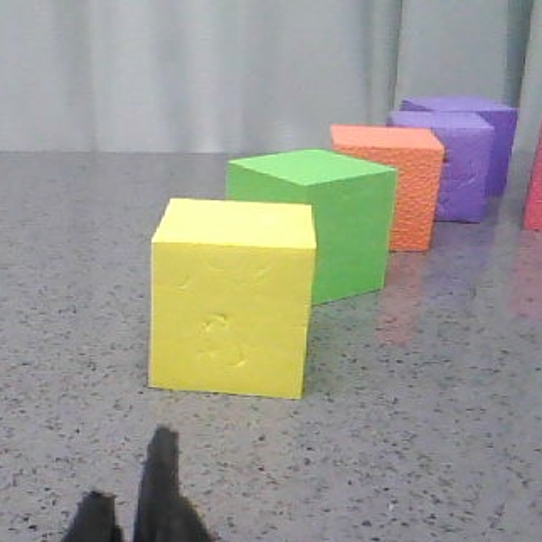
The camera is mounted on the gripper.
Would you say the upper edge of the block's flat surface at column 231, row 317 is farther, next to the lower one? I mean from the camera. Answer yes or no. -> no
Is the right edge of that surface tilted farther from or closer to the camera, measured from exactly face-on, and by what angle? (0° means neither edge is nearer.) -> closer by 4°
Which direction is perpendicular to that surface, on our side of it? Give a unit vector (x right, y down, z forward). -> x=-0.02, y=0.34, z=-0.94
